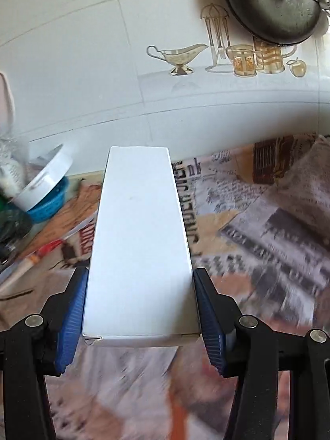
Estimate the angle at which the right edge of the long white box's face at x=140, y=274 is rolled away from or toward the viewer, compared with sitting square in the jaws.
2° away
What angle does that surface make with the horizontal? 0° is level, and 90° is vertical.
16°
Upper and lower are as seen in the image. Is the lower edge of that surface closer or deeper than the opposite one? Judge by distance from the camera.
Closer
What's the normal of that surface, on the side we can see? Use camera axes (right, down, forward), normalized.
x=0.11, y=-0.71, z=-0.69
